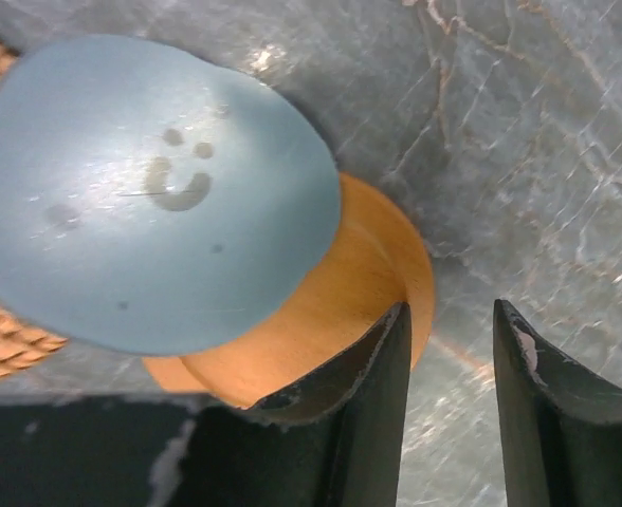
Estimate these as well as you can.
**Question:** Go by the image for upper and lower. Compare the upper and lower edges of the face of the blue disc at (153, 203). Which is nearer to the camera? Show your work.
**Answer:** Normal (right, down, forward): (0.03, 0.25, -0.97)
Result: The upper edge

